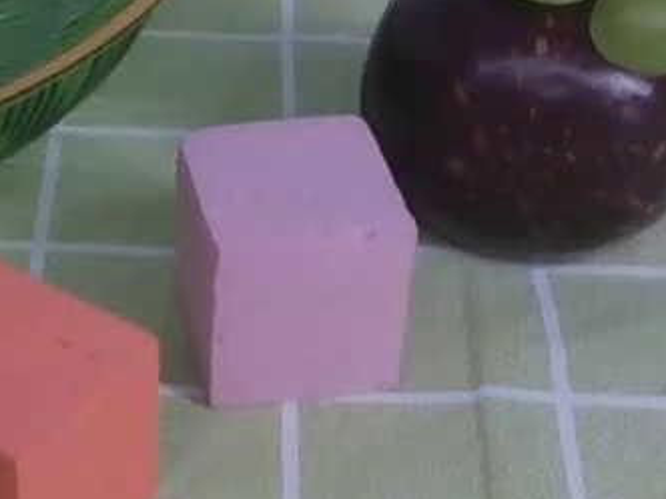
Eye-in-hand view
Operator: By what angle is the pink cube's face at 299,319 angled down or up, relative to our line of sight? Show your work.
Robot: Normal (right, down, forward): (0.18, 0.60, -0.78)
Result: 40 degrees down.
